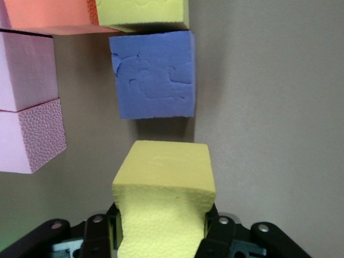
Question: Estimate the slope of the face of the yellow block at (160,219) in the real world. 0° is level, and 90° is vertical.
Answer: 5°

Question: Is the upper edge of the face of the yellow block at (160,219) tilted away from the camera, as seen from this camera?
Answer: No

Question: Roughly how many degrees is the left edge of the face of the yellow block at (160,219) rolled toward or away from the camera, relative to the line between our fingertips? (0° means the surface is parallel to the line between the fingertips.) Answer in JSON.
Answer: {"direction": "away", "degrees": 1}

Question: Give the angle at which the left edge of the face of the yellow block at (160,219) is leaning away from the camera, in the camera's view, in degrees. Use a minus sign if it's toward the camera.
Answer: 7

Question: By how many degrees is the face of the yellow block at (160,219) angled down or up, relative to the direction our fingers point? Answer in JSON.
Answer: {"direction": "down", "degrees": 12}

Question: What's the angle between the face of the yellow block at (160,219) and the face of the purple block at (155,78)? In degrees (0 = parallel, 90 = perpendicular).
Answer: 5°

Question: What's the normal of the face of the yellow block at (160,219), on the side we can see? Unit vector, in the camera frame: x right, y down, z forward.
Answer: (-0.05, 0.31, -0.95)

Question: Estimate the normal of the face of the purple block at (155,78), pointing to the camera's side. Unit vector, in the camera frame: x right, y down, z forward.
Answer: (-0.14, 0.32, -0.94)

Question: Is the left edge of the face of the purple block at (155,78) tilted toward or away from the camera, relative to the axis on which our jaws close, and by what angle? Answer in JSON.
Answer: {"direction": "away", "degrees": 6}

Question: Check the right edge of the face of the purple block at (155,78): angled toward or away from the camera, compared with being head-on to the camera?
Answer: Toward

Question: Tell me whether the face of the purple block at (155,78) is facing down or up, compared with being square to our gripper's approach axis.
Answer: Down

